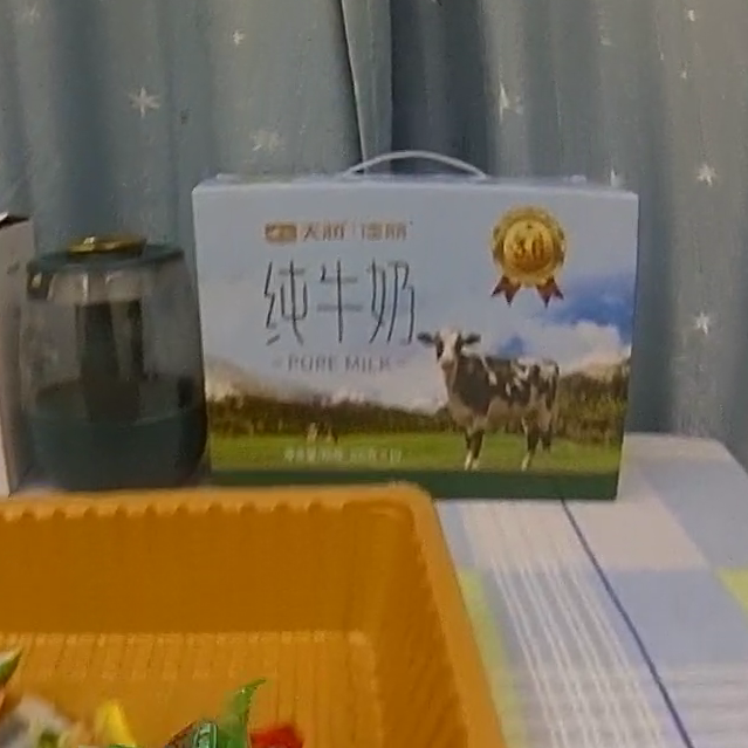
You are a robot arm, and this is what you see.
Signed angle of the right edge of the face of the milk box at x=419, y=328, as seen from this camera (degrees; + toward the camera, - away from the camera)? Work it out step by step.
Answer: Normal (right, down, forward): x=0.04, y=0.25, z=-0.97
Result: -5
